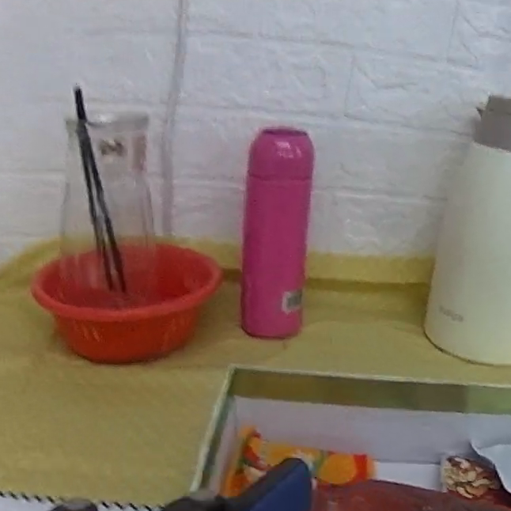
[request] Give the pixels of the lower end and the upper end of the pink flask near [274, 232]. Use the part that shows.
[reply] [271, 338] and [282, 126]
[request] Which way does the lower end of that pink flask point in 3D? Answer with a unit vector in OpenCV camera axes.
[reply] (-0.03, 0.96, 0.29)
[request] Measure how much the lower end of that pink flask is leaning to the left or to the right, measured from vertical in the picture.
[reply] 3° to the left
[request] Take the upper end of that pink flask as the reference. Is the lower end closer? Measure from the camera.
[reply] no
